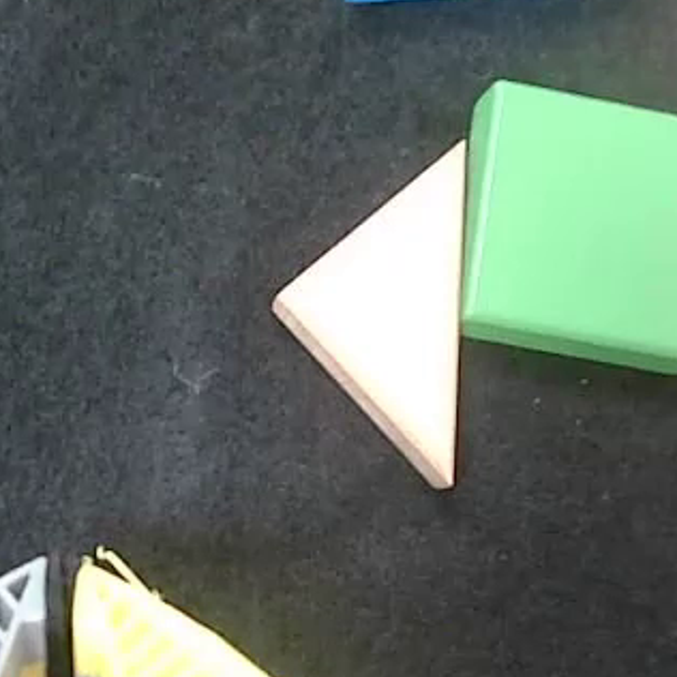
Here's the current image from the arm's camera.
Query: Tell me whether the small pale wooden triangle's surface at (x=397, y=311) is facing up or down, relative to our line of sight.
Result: Up
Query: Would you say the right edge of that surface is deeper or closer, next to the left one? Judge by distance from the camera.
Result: Deeper
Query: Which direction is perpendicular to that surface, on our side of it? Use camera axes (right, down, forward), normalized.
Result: (0.24, -0.18, -0.96)
